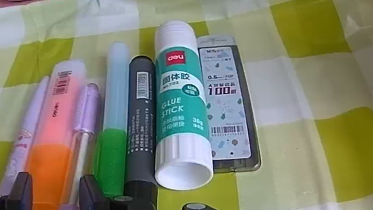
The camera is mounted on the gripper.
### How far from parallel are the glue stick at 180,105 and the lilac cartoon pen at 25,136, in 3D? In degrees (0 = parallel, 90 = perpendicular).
5°

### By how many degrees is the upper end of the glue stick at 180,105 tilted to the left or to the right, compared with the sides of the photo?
3° to the left

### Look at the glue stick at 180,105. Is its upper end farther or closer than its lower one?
farther

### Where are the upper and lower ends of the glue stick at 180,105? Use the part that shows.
173,20 and 182,191

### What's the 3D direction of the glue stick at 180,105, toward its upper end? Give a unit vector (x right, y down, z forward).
x=-0.05, y=-0.76, z=0.65

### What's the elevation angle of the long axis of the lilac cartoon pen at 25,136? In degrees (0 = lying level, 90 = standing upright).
3°

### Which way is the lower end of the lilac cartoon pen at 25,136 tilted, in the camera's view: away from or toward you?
toward me

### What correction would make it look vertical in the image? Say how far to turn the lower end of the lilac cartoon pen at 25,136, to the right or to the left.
turn it 19° to the right

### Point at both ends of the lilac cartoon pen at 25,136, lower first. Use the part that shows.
4,196 and 46,76

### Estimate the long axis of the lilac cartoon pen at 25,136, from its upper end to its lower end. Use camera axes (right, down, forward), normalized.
x=0.06, y=0.70, z=-0.71

